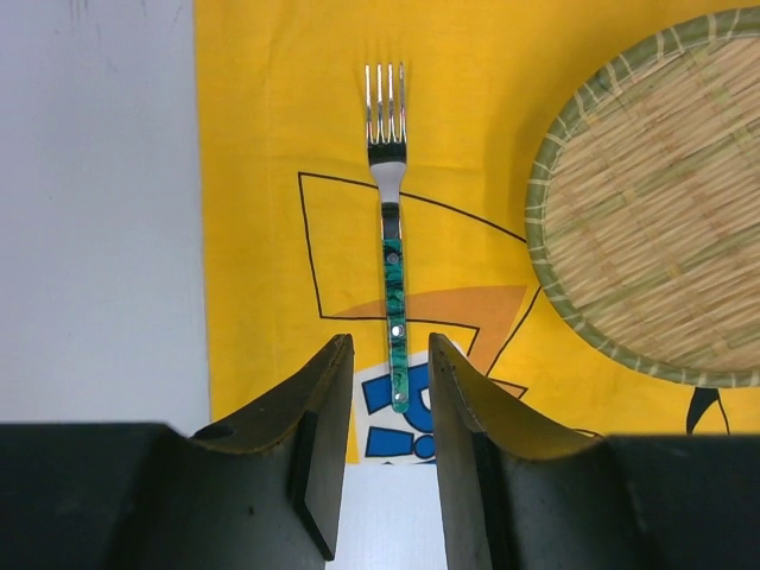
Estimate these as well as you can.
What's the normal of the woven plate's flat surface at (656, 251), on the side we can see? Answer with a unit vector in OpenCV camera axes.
x=-0.35, y=0.02, z=-0.94
